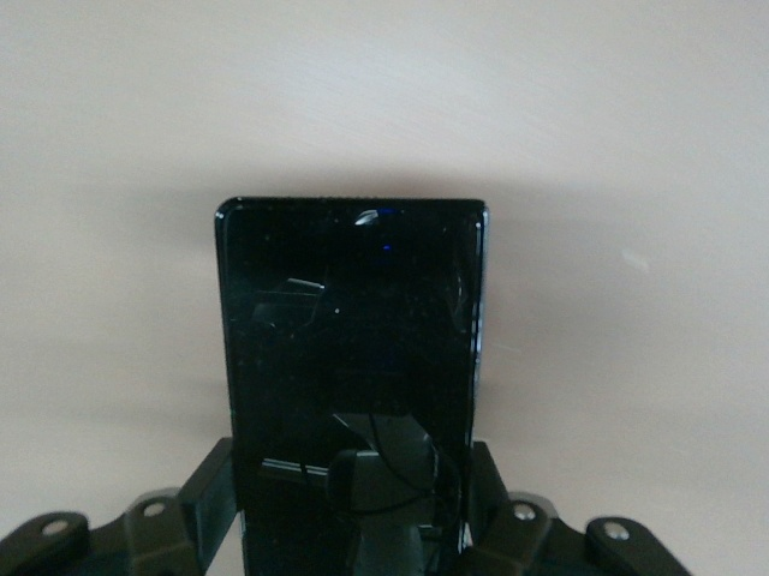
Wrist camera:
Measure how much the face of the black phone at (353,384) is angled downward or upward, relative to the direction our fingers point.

Downward by 7 degrees

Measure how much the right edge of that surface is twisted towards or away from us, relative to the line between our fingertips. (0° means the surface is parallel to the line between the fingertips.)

Towards us by 4 degrees

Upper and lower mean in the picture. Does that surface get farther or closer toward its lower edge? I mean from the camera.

Farther

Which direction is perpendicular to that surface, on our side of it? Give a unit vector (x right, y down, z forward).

[-0.07, 0.23, -0.97]

